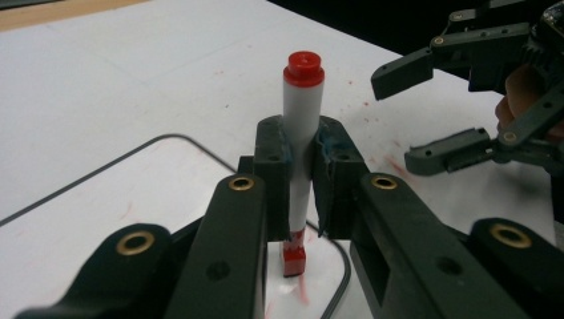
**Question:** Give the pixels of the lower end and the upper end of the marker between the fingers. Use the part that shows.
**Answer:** 295,276 and 305,51

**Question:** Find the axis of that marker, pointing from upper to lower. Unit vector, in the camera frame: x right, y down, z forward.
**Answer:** [0.00, 0.83, 0.56]

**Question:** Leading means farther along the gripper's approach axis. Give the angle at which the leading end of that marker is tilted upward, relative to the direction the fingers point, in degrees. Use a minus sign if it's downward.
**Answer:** -74

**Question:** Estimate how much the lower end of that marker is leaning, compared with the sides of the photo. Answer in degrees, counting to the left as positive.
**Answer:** 3

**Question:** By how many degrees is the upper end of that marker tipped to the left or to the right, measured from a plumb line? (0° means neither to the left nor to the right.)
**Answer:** Left by 12 degrees.

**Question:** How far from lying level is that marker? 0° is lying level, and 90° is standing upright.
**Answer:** 75 degrees.

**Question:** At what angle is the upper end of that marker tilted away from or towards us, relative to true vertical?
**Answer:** Away by 9 degrees.

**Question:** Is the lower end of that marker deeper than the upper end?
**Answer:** Yes.

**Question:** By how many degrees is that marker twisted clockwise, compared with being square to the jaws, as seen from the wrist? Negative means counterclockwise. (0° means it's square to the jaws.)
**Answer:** 0

